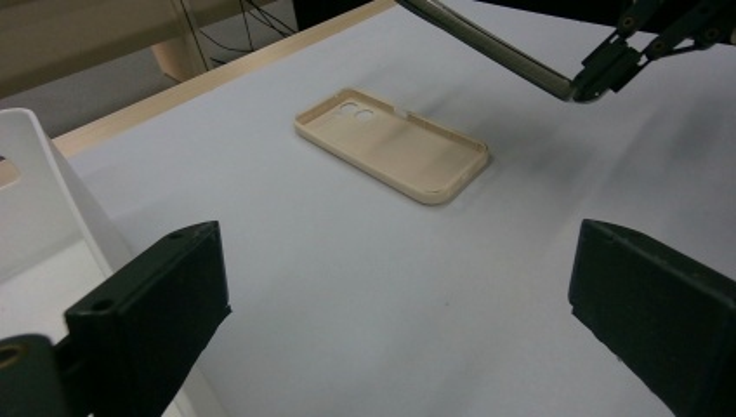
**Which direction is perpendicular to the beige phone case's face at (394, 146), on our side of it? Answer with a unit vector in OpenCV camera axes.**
(-0.06, -0.69, -0.72)

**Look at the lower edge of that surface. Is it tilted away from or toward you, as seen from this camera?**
toward me

